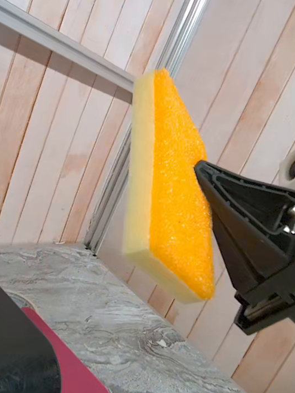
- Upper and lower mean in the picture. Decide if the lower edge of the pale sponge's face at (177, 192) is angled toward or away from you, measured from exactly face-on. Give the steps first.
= Normal (right, down, forward): x=0.81, y=-0.27, z=-0.52
Result: Toward me.
